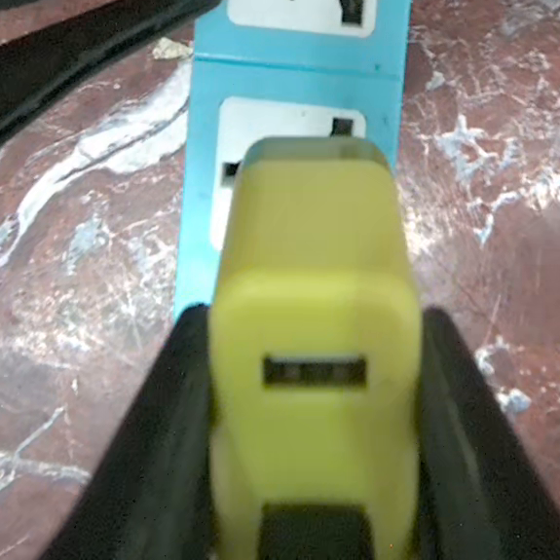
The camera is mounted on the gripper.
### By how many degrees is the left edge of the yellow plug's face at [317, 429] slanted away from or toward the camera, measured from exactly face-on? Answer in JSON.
{"direction": "away", "degrees": 1}

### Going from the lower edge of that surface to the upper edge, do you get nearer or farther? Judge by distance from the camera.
nearer

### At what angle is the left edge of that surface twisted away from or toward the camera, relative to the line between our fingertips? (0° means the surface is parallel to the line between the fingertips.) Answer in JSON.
{"direction": "away", "degrees": 1}

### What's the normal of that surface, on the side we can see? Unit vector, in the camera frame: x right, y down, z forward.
[-0.07, 0.46, -0.89]

